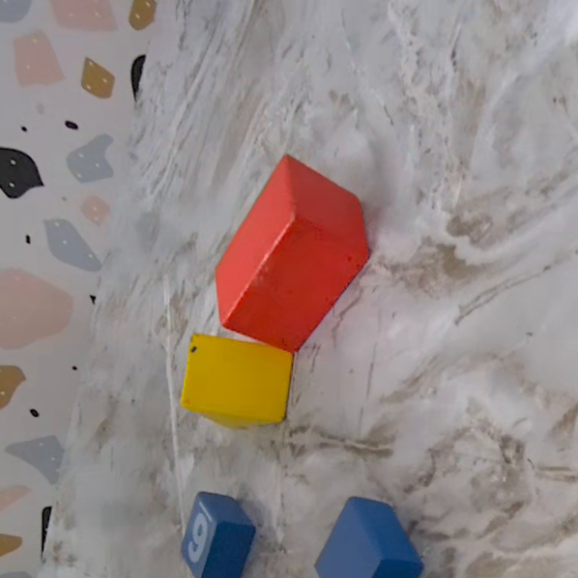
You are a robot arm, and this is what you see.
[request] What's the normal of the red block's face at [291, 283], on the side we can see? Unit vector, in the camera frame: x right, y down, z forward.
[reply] (0.03, 0.71, -0.70)
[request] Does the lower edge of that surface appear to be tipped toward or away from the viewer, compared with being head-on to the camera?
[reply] away
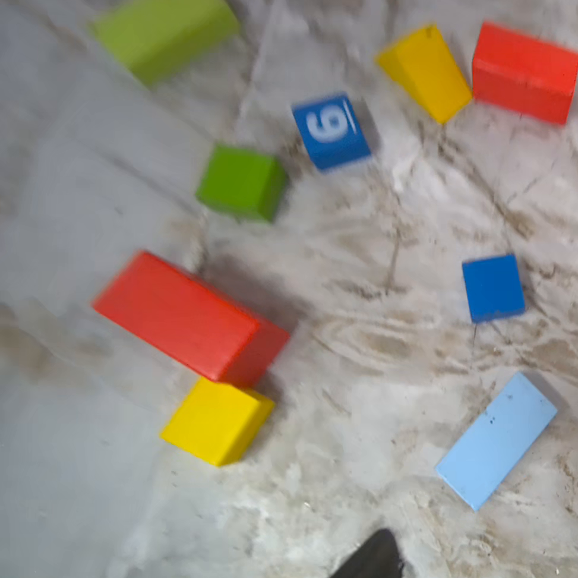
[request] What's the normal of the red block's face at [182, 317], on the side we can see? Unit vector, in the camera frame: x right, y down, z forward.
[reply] (-0.42, -0.26, -0.87)
